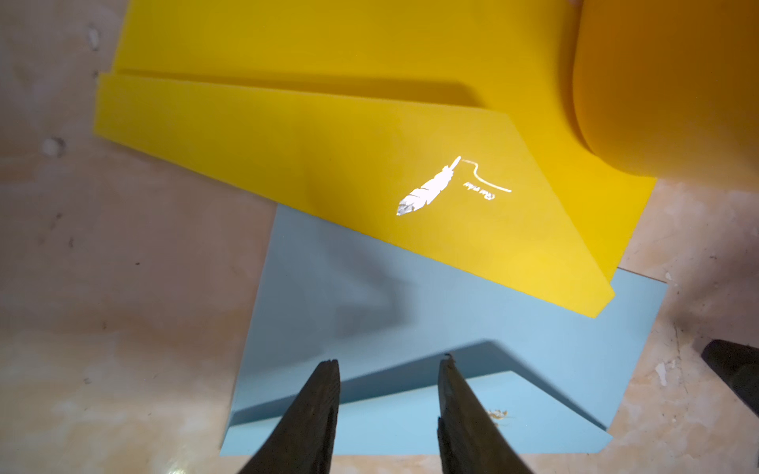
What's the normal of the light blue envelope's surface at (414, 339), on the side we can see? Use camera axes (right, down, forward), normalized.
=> (0.25, 0.23, -0.94)
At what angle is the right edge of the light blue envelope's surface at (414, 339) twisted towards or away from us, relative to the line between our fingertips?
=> away by 15°
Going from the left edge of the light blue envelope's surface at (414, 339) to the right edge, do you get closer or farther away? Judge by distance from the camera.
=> farther away
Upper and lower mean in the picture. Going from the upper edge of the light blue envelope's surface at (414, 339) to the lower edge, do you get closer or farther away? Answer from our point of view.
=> farther away
